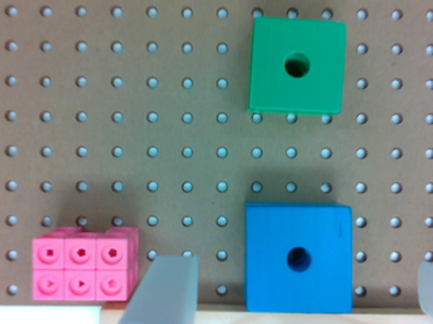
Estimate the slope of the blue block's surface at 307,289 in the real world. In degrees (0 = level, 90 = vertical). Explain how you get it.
Normal (right, down, forward): (0.02, 0.04, -1.00)
Up: (0.01, 0.01, -1.00)
Result: 2 degrees
